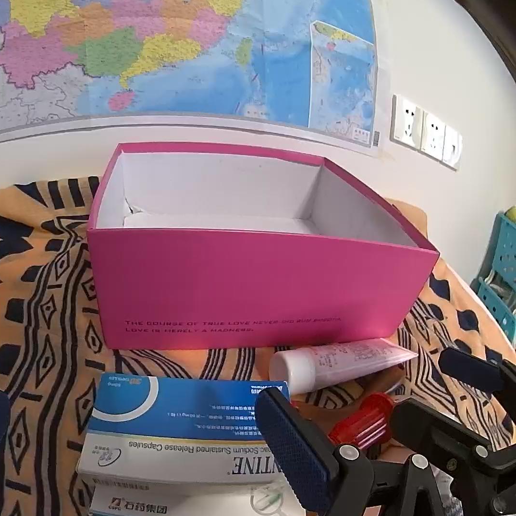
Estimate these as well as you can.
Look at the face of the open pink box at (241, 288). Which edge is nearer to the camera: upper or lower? upper
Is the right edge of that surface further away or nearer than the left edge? further away
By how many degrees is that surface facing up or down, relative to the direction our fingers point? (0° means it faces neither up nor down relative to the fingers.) down by 28°
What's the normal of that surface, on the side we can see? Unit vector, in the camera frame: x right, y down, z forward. x=0.28, y=0.57, z=-0.77
